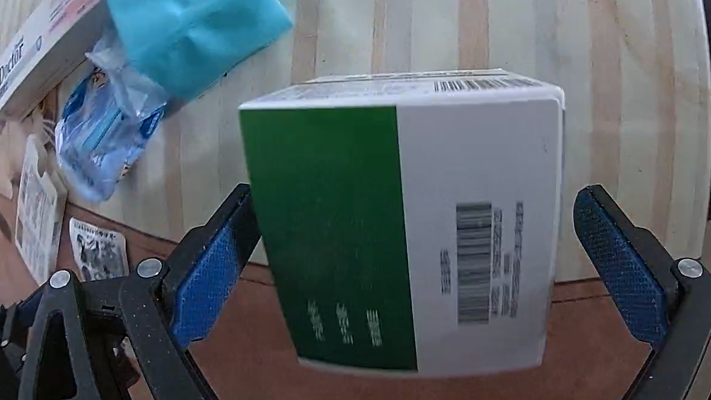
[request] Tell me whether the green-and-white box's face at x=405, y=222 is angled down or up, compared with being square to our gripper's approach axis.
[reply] Up
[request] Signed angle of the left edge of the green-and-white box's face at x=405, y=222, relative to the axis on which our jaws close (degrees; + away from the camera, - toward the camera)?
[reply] 3
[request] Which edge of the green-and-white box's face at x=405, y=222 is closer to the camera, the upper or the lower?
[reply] Upper
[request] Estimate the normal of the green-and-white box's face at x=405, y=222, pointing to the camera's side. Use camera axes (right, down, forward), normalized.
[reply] x=-0.21, y=0.37, z=-0.91
